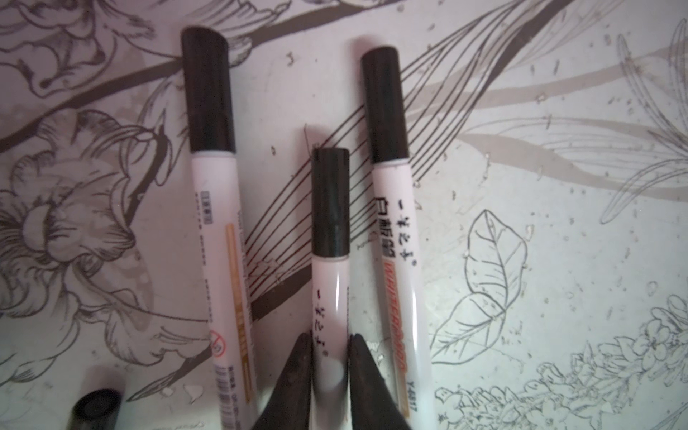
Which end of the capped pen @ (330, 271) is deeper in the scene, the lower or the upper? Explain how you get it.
Ends: lower (331, 429); upper (328, 147)
Axis, upper to lower (right, down, forward): x=0.01, y=1.00, z=0.08
Result: the lower end
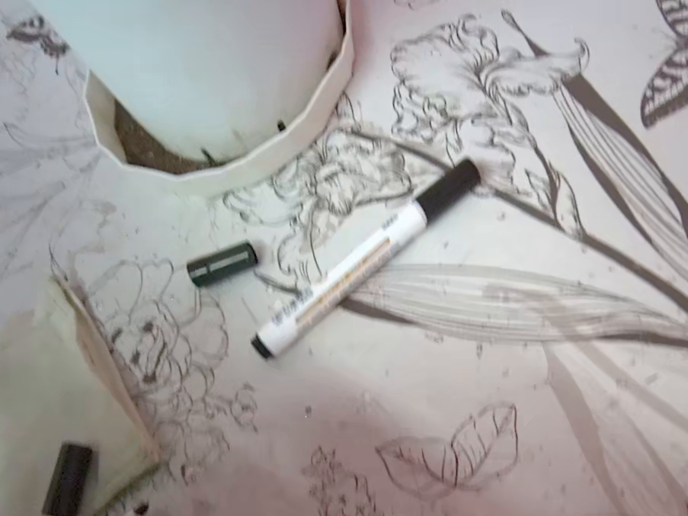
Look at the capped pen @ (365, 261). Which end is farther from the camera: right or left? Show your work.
Ends: right (476, 164); left (259, 354)
Axis, left to right (right, down, forward): x=0.78, y=-0.62, z=0.11
Result: the right end
